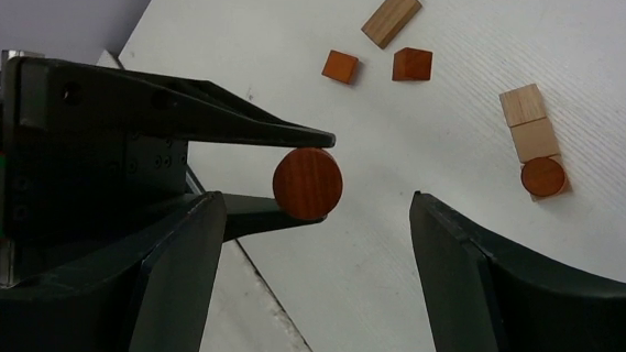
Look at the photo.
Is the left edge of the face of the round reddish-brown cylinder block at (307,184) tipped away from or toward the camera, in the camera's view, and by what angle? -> 1 degree away from the camera.
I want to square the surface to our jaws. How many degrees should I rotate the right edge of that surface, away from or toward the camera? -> Turn it 1 degree toward the camera.
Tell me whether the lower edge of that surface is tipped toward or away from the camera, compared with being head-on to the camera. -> Away from the camera.
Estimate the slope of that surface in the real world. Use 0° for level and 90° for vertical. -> 35 degrees.
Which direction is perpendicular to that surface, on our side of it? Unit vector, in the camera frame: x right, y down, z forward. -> [0.00, 0.16, -0.99]
